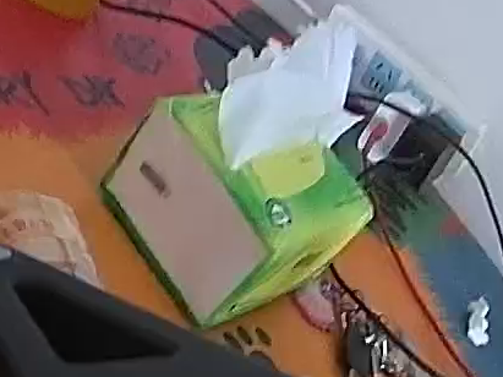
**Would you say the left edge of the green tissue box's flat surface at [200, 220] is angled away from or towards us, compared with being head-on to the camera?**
Away from us.

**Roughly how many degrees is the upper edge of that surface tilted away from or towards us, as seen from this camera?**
7 degrees towards us.

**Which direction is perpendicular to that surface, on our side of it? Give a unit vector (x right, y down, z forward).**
(-0.47, 0.09, -0.88)

